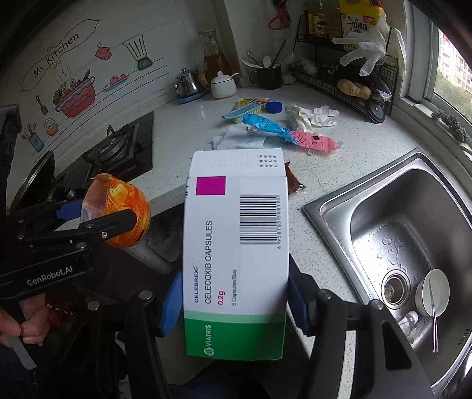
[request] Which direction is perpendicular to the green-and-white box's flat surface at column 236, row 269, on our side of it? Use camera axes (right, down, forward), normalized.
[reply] [-0.07, -0.26, -0.96]
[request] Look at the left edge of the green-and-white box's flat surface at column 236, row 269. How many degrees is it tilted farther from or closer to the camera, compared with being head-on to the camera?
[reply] farther by 4 degrees
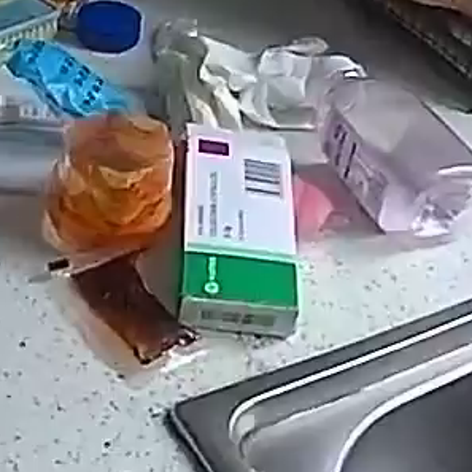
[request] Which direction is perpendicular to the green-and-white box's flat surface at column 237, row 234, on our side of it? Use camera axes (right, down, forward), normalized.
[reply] [0.21, -0.67, -0.71]
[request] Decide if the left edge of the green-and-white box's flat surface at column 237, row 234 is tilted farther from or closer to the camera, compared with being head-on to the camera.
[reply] closer
